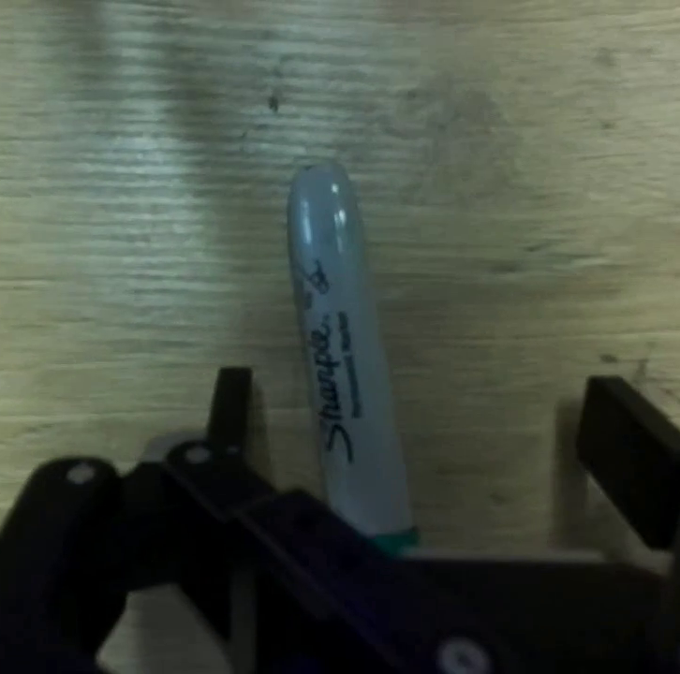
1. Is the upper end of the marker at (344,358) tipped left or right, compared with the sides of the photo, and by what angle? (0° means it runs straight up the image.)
10 degrees left
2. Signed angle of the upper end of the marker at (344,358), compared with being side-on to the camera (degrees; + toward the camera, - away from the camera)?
-6
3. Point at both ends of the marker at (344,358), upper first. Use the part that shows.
(311,165) and (377,555)
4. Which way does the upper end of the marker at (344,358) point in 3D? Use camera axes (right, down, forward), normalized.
[-0.16, -0.98, 0.13]
